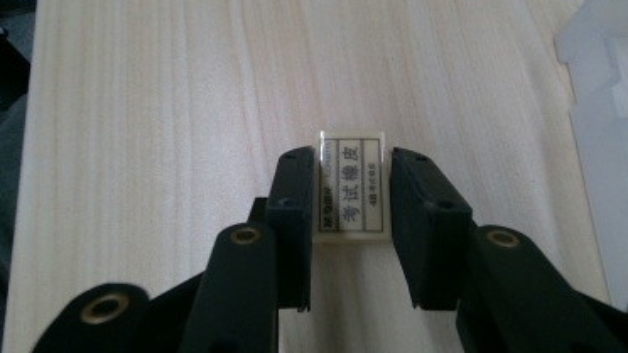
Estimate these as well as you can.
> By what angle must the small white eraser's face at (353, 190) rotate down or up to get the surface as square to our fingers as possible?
turn it down by 31 degrees
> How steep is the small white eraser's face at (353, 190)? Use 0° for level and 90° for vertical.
7 degrees
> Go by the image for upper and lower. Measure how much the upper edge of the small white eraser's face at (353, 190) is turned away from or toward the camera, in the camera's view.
away from the camera by 7 degrees
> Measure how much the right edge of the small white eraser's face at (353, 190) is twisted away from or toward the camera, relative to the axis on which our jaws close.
0 degrees
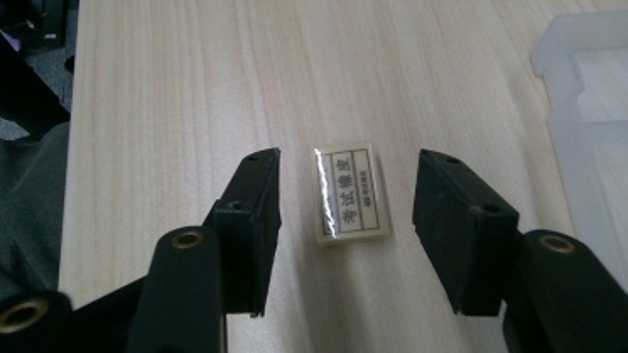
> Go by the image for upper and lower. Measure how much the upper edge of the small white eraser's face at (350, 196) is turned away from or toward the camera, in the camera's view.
away from the camera by 13 degrees
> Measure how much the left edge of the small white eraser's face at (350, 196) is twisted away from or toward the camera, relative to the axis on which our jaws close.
away from the camera by 7 degrees
